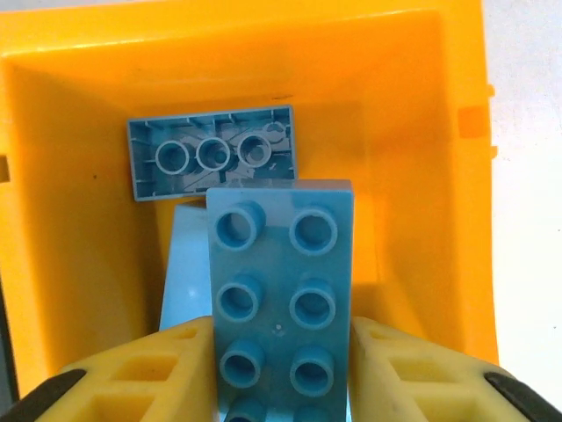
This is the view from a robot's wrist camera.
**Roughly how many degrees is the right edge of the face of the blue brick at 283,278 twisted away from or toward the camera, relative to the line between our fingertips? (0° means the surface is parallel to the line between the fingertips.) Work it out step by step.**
Normal (right, down, forward): (-0.09, 0.18, -0.98)
Line between the fingertips: (1.00, 0.01, 0.00)
Result: 5 degrees toward

